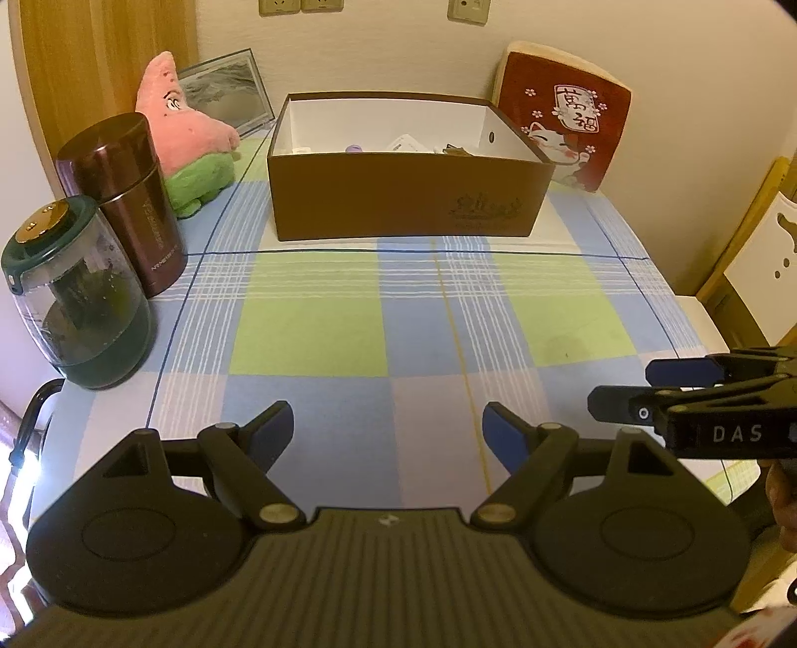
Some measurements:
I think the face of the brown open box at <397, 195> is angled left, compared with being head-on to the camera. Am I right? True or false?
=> false
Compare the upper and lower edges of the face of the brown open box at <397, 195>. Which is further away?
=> lower
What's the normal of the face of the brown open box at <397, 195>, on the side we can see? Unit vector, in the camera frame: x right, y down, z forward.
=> x=0.14, y=0.80, z=-0.58
